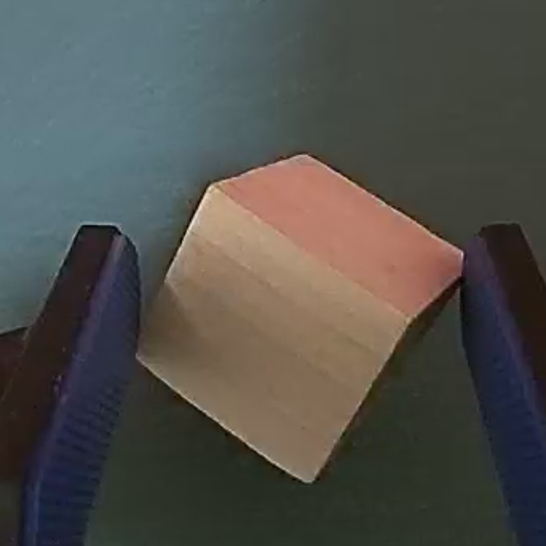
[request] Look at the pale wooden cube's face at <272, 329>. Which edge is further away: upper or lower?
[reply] The lower edge
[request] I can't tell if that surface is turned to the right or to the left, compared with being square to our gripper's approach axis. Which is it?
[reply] To the left
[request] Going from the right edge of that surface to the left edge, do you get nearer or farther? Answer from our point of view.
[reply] Farther
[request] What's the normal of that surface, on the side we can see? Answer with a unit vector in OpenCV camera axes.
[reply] x=-0.43, y=0.25, z=-0.87
